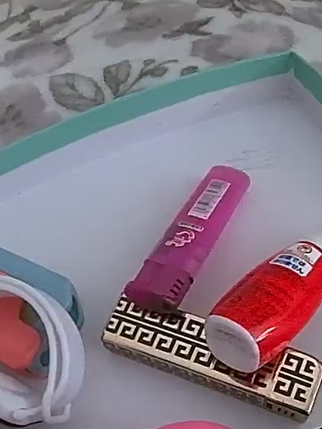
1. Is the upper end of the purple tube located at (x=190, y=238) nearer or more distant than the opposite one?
more distant
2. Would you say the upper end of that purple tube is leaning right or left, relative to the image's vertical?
right
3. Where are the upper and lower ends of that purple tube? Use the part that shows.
(x=236, y=166) and (x=145, y=310)
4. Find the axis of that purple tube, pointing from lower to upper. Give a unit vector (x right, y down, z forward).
x=0.44, y=-0.62, z=0.65
